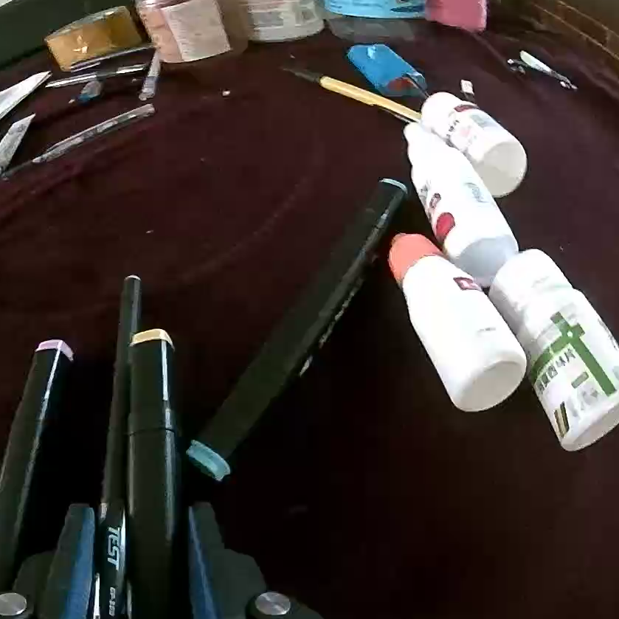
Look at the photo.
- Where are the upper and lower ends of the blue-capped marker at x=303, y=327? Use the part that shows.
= x=400, y=182 and x=196, y=470
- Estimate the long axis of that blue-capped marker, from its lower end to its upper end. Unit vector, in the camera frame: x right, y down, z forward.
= [0.50, -0.68, 0.54]
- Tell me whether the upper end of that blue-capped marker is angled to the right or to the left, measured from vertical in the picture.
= To the right.
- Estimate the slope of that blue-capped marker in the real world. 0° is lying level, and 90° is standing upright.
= 0°.
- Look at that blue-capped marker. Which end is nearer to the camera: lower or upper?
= The lower end.
